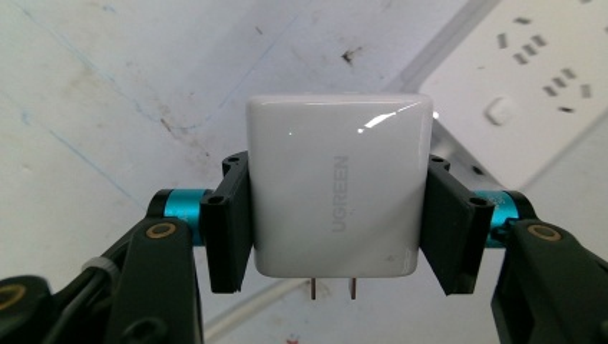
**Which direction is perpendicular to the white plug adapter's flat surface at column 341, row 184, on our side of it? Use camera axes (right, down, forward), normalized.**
(0.01, 0.28, -0.96)

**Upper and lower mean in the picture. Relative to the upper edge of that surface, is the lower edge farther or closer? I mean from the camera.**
farther

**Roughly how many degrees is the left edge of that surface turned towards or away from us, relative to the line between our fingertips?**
0°

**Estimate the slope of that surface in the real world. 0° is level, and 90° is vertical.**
7°

